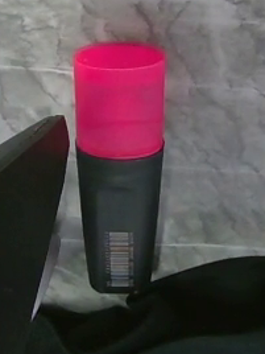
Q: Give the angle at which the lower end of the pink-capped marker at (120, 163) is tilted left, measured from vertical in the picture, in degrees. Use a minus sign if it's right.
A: 0
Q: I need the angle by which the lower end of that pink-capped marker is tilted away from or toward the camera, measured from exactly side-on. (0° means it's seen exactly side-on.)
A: Away by 46°.
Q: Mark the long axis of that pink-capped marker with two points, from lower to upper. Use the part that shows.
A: (121, 294) and (119, 42)
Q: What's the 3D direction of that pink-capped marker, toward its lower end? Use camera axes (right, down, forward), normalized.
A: x=0.00, y=0.71, z=0.70
